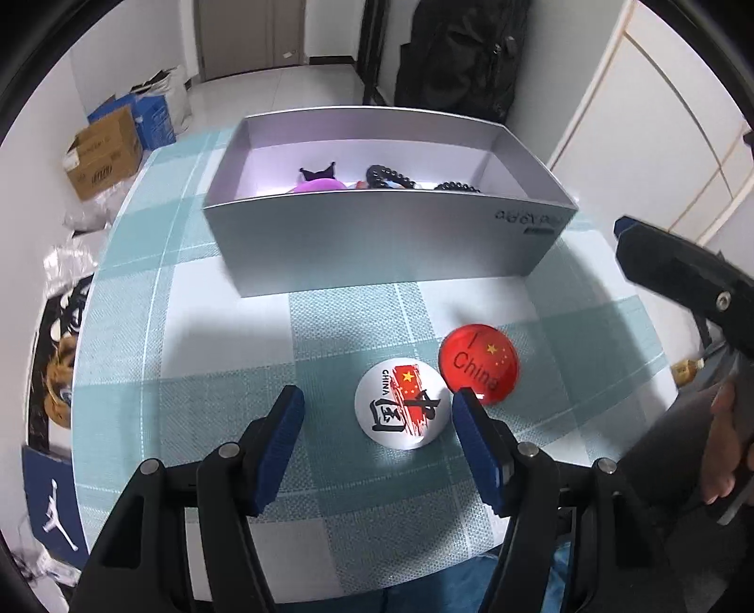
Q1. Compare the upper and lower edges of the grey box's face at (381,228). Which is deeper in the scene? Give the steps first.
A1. Normal (right, down, forward): [0.17, 0.85, -0.50]
Result: the lower edge

